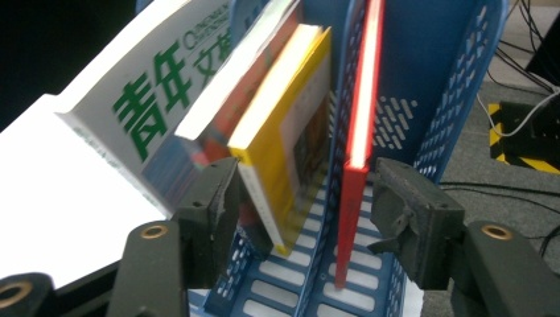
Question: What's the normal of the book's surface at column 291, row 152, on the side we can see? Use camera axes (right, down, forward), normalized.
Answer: x=0.89, y=0.28, z=-0.37

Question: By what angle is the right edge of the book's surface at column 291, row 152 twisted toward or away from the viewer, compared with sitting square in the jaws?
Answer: away from the viewer by 62°

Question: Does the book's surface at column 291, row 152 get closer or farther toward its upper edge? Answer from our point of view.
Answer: closer

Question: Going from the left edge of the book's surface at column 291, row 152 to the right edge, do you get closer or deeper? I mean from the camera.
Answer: deeper

